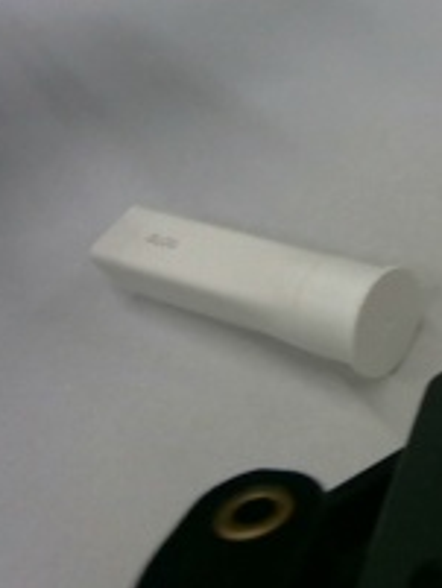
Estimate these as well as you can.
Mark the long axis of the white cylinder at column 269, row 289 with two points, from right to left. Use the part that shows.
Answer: column 415, row 331 and column 97, row 238
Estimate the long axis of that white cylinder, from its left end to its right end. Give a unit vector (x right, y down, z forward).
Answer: (0.66, 0.24, -0.72)
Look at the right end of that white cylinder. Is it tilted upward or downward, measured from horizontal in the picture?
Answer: down
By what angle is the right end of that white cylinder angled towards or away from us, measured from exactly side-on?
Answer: 45° towards
